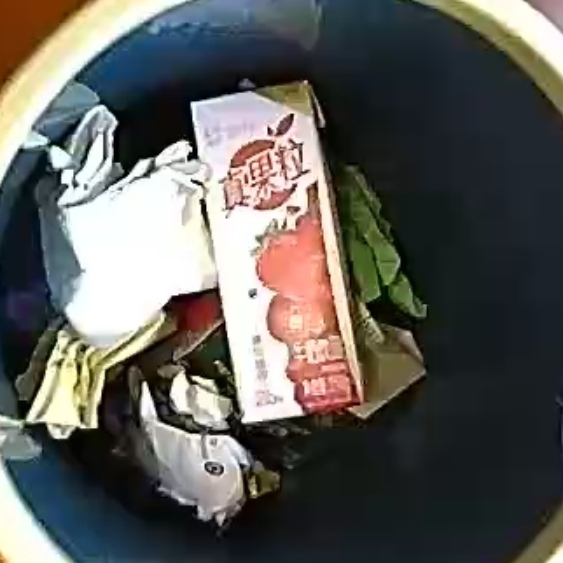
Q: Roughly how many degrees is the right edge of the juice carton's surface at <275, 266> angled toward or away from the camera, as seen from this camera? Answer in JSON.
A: {"direction": "away", "degrees": 6}
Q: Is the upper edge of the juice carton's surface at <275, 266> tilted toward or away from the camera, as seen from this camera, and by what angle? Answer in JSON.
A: {"direction": "toward", "degrees": 3}
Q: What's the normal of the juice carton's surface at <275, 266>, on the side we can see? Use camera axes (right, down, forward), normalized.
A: [0.11, 0.06, -0.99]
